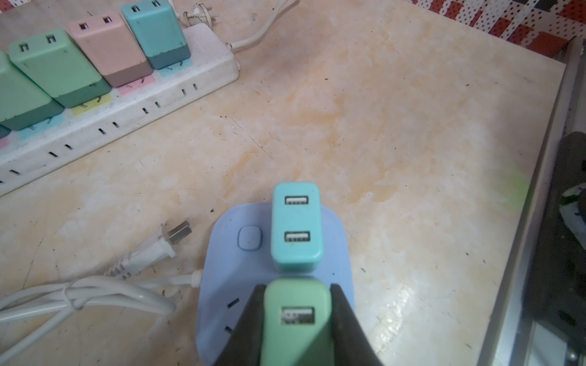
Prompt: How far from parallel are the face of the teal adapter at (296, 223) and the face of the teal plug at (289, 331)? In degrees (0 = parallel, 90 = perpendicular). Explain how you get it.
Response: Normal (right, down, forward): x=0.03, y=-0.47, z=-0.88
Other normal: x=0.00, y=-0.34, z=-0.94
Result: 8 deg

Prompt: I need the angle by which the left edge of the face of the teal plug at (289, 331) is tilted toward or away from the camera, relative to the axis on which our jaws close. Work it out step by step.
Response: Normal (right, down, forward): x=0.00, y=-0.34, z=-0.94
Line between the fingertips: x=1.00, y=0.00, z=-0.01
Result: 0 deg

